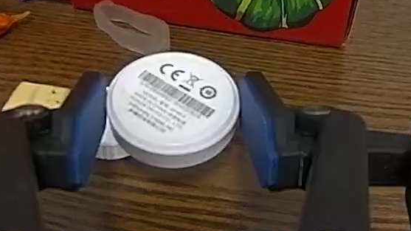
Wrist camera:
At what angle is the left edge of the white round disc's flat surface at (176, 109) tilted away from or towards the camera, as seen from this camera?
towards by 2 deg

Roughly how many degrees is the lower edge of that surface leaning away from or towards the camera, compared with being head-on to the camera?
towards by 41 deg

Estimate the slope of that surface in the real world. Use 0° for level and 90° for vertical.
6 deg

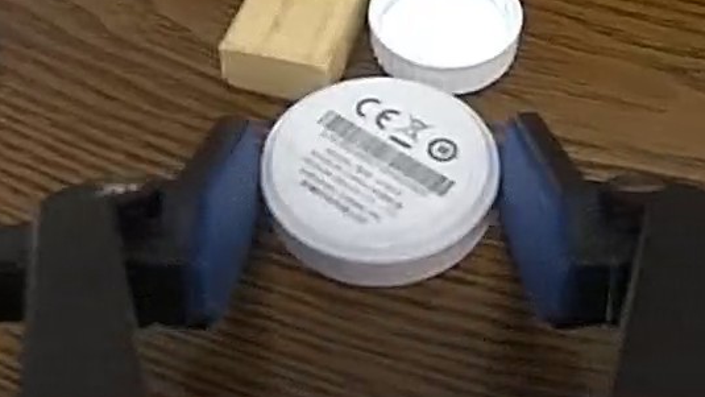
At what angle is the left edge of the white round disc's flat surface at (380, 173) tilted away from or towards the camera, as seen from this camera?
away by 2 deg

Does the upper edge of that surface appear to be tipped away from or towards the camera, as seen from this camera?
away

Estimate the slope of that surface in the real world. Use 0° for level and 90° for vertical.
3 deg

